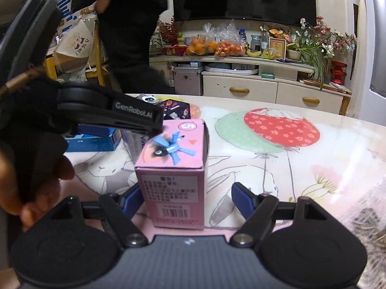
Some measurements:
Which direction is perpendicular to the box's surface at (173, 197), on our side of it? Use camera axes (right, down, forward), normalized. [-0.08, 0.50, -0.86]
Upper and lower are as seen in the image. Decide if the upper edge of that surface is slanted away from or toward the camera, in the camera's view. Toward.
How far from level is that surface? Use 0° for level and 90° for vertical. 87 degrees.
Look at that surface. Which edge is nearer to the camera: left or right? Right.
